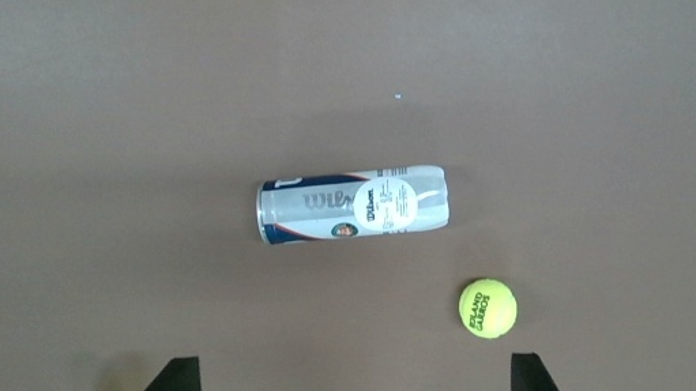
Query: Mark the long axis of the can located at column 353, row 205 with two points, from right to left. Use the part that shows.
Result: column 448, row 195 and column 256, row 215
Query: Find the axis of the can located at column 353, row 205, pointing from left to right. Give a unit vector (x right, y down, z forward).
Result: x=0.99, y=-0.10, z=-0.09
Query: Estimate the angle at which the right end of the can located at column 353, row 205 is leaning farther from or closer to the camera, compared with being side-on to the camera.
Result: Closer to the camera by 5 degrees.
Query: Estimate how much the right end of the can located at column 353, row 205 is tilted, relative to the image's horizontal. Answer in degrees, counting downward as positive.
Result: -6
